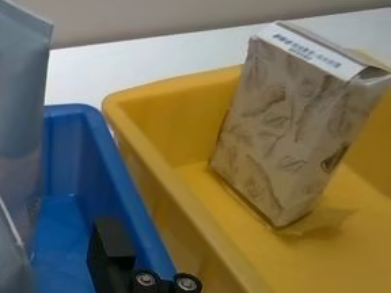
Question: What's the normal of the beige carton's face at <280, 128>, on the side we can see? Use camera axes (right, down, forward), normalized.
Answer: [-0.76, 0.22, -0.61]

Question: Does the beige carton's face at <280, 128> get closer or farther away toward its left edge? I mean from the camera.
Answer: Farther away.

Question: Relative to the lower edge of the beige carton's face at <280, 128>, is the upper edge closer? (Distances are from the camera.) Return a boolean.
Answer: True

